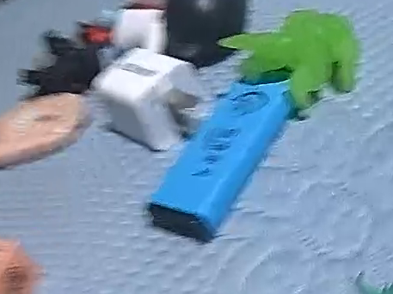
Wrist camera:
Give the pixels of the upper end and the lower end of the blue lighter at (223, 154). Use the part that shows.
(279, 77) and (171, 234)

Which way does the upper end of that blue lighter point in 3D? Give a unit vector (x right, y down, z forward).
[0.52, -0.73, 0.44]

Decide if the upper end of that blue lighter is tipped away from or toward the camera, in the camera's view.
Away

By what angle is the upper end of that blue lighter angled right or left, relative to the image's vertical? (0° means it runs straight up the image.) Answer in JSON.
{"direction": "right", "degrees": 34}

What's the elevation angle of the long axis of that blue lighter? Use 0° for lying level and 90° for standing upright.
1°

